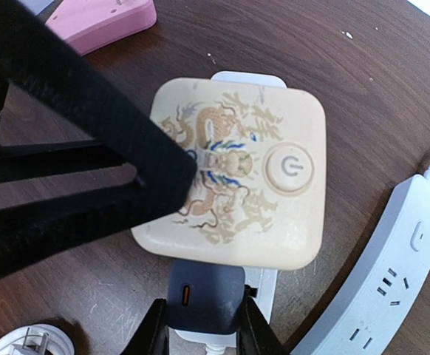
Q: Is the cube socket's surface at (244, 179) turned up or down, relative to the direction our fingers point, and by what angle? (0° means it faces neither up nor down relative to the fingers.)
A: 36 deg up
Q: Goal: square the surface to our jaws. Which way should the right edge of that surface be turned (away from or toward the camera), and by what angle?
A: turn it 5 deg away from the camera
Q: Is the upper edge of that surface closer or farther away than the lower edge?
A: farther away
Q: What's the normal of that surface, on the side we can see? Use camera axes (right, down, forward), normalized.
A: [-0.04, -0.20, -0.98]
